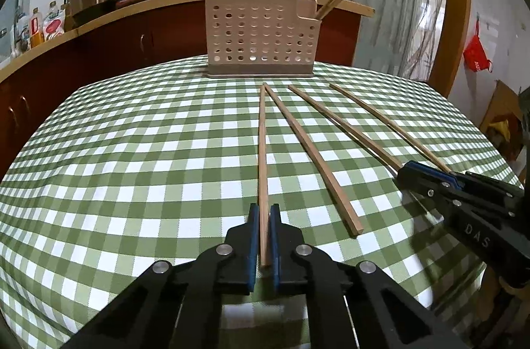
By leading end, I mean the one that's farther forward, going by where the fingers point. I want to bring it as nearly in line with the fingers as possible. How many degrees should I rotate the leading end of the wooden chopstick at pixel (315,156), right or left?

turn it right by 16°

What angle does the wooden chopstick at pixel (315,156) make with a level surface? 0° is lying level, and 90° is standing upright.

0°

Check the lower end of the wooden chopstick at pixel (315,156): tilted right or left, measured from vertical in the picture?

right

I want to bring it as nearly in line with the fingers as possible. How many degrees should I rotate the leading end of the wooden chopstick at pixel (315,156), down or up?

turn it down by 28°

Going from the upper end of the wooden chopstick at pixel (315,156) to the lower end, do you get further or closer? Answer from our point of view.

closer

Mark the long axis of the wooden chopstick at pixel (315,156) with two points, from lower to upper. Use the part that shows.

(360,233) and (265,82)

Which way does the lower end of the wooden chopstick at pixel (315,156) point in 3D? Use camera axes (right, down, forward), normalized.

x=0.25, y=0.71, z=-0.66

